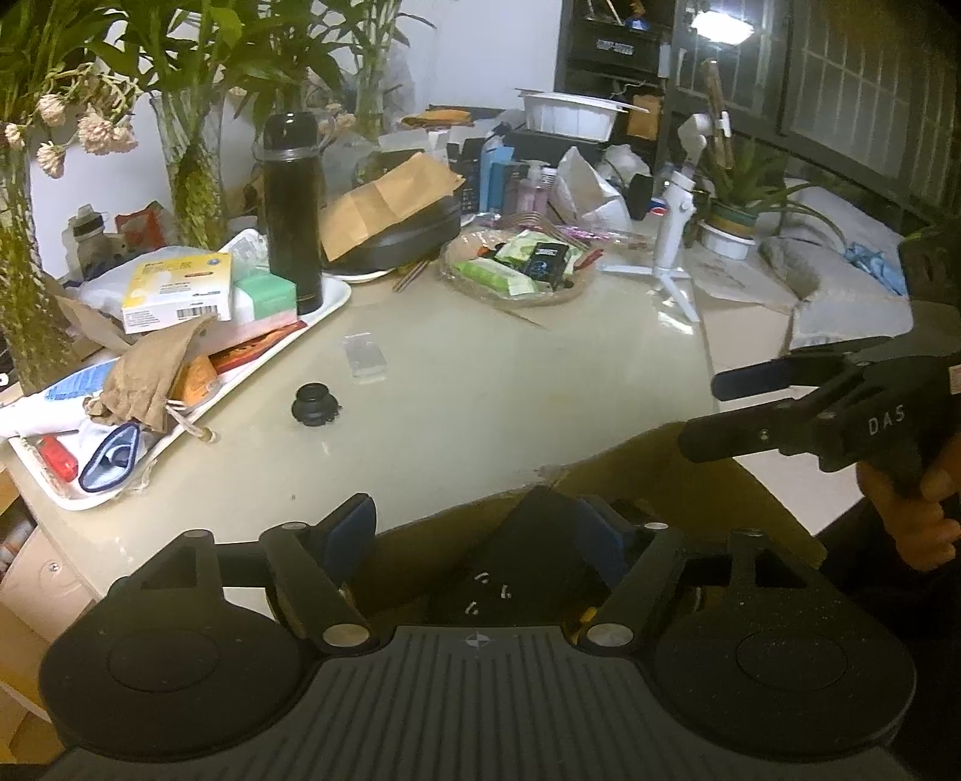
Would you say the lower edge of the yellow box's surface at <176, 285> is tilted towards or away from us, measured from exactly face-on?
towards
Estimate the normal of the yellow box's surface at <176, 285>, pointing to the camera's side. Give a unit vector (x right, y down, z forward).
[0.24, -0.74, -0.63]
